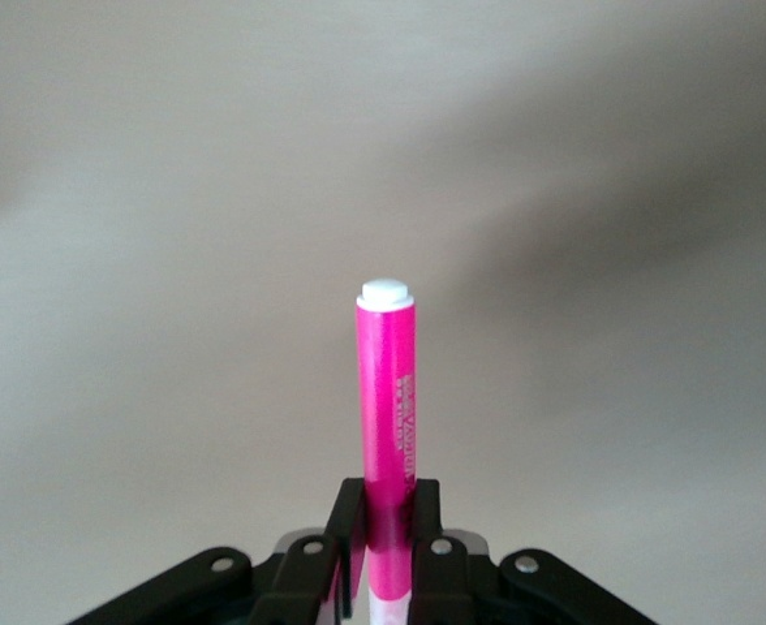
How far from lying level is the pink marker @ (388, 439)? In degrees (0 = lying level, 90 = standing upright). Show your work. Ends: upper (385, 279); lower (391, 624)
Axis, lower to upper (right, down, forward): [-0.02, -0.97, -0.24]
Up: [-0.20, 0.48, -0.85]
Result: 15 deg
